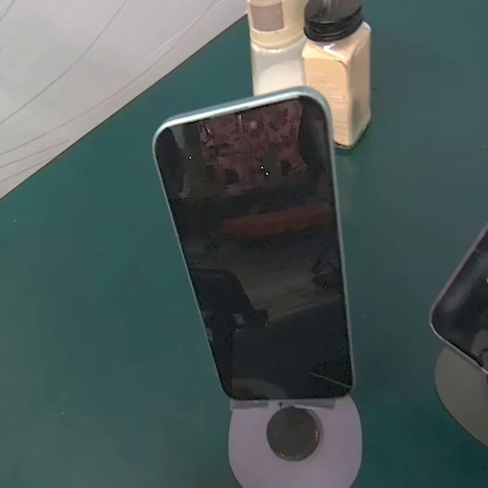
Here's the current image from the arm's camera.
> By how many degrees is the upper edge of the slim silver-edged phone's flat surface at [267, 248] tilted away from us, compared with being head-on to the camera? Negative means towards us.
-29
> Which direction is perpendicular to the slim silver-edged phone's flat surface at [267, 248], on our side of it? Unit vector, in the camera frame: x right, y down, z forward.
x=-0.11, y=0.47, z=-0.87
